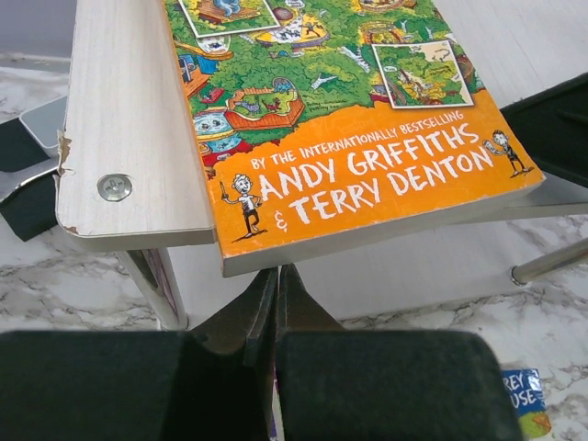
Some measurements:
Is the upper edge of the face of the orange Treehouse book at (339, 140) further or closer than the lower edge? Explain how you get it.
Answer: Normal (right, down, forward): [0.13, -0.41, -0.90]
Result: Further
